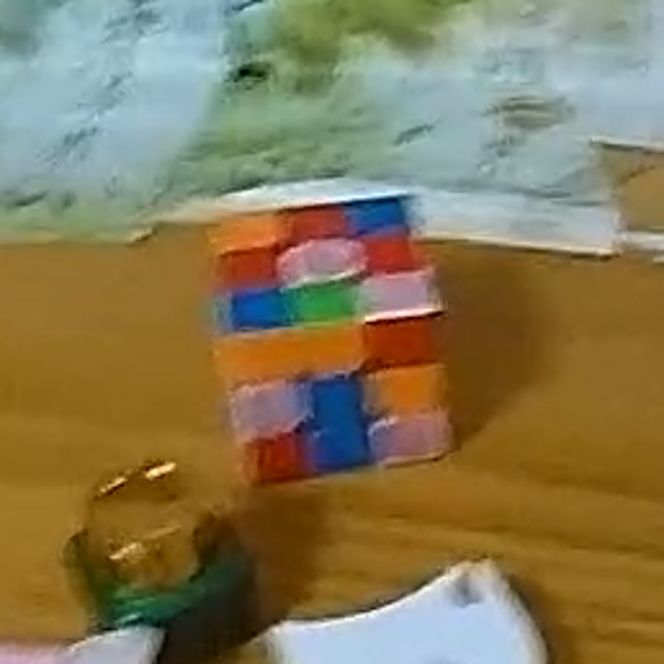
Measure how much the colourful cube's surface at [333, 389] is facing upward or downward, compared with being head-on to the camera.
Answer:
down by 39 degrees
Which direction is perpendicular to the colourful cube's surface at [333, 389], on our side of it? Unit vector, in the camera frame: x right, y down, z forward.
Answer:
[0.13, 0.60, -0.79]
